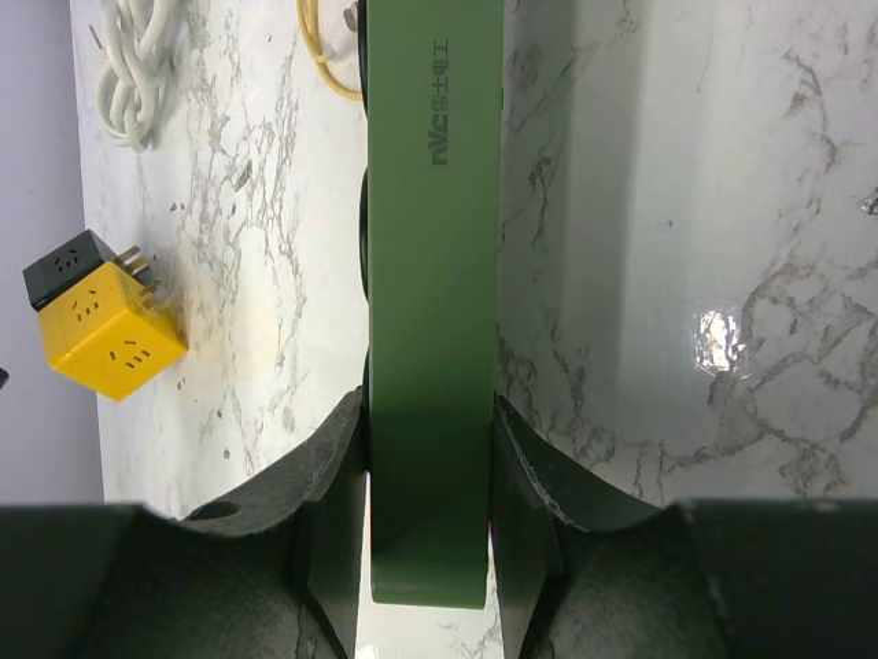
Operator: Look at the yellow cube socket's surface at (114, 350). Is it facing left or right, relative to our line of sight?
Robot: Right
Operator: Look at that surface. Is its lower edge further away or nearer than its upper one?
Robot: Further away
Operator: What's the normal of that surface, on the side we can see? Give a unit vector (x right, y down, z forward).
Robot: [0.53, 0.58, -0.61]
